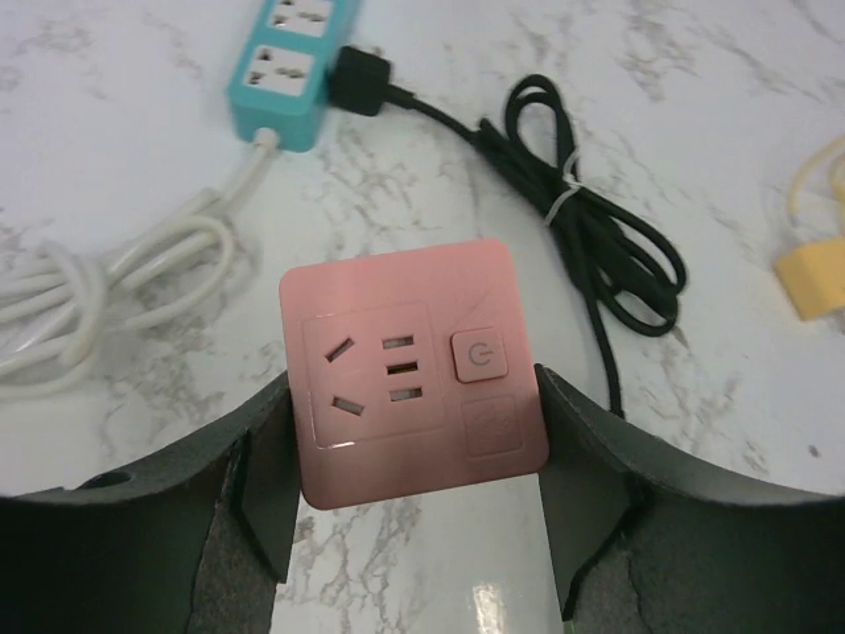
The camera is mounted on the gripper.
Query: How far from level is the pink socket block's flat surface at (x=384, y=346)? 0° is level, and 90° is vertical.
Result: 13°
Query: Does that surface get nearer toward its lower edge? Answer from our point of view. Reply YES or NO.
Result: YES
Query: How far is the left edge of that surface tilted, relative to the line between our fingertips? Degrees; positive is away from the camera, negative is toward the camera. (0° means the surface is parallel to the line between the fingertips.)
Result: -2
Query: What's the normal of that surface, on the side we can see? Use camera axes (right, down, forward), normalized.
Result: (0.02, -0.20, -0.98)
